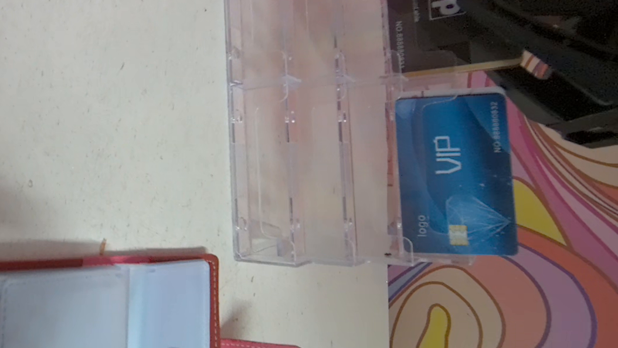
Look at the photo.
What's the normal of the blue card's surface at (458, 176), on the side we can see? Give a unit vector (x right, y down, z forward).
[0.31, 0.06, -0.95]
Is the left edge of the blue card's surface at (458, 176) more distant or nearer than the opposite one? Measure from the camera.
Nearer
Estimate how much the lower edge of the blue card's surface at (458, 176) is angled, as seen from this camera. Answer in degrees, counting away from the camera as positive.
4
